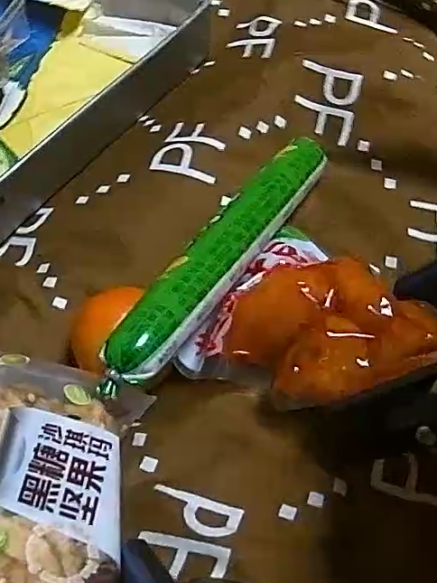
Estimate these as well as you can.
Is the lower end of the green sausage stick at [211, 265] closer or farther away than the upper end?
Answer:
Closer
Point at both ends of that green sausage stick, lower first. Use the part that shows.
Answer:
[101, 385] and [318, 144]
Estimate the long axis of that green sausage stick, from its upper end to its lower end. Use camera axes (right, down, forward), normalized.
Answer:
(-0.51, 0.59, -0.63)
